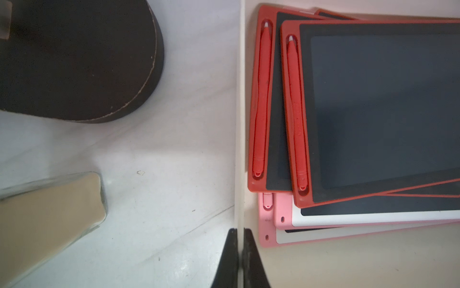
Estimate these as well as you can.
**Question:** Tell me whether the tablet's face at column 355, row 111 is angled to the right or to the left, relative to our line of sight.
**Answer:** right

